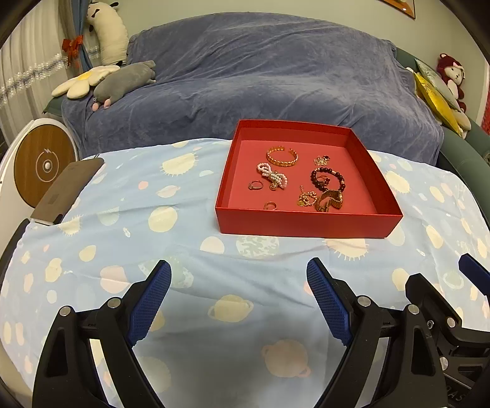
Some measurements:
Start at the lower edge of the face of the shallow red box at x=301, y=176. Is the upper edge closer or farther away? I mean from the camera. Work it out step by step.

Normal (right, down, forward): (-0.04, -0.67, -0.75)
Result: farther away

